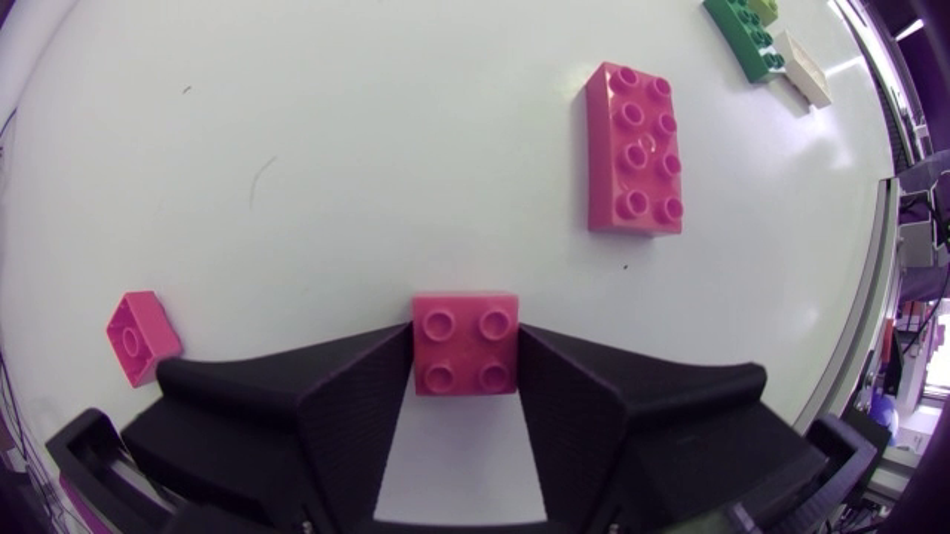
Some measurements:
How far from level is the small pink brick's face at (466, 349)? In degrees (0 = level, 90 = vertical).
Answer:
2 degrees
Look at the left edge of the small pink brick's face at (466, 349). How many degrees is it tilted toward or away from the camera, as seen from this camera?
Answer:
2 degrees toward
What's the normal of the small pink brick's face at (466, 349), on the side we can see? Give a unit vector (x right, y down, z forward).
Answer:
x=0.06, y=0.02, z=-1.00
